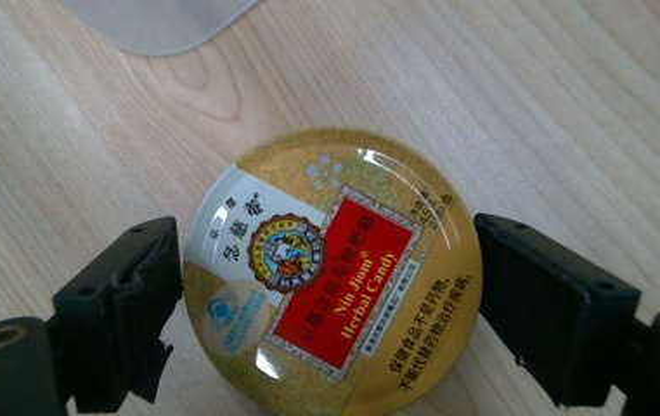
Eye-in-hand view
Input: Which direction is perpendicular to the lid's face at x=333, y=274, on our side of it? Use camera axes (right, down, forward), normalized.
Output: [0.05, -0.01, -1.00]
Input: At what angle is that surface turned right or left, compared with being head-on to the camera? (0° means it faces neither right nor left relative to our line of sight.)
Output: 4 deg right
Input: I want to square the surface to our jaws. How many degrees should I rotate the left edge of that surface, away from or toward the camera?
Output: turn it 3 deg toward the camera
